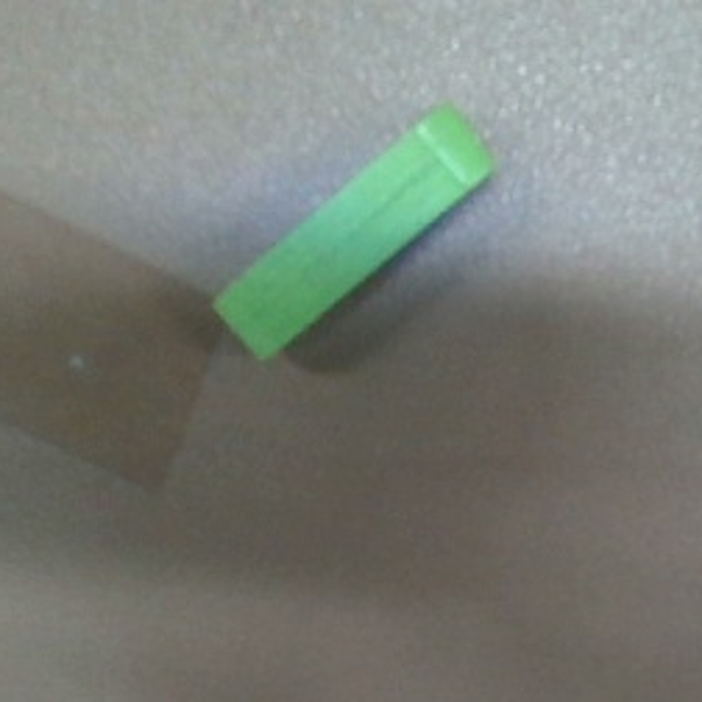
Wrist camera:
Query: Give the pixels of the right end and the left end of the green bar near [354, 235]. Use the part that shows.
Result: [475, 132] and [238, 336]
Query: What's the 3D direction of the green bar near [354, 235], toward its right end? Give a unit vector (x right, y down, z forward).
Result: [0.76, -0.62, -0.21]
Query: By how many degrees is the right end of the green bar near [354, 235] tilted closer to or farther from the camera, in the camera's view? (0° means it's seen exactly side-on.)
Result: closer by 8°
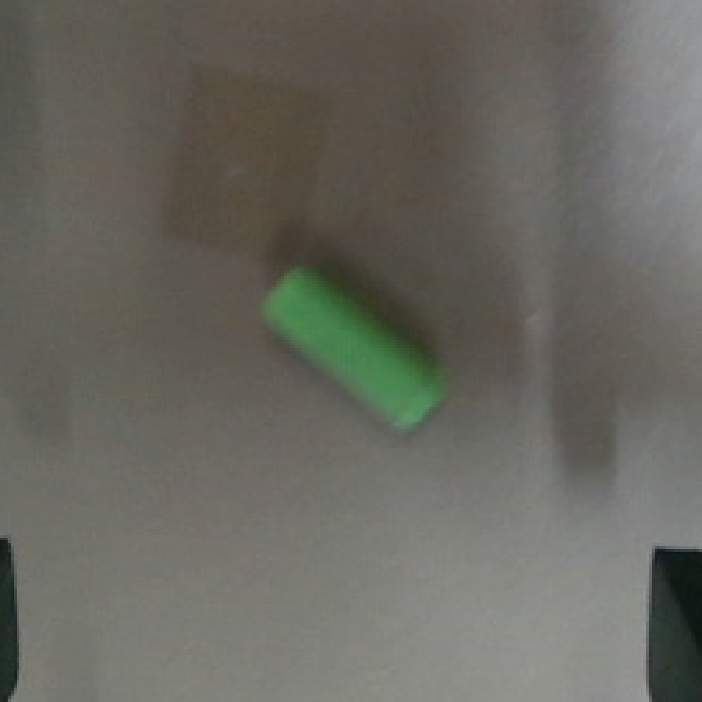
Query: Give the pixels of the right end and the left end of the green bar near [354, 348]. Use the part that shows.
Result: [431, 411] and [279, 285]
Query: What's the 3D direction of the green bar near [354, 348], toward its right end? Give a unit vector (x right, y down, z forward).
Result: [0.77, 0.63, 0.10]
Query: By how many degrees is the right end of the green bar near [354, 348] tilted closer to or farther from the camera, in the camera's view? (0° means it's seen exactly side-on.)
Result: farther by 6°
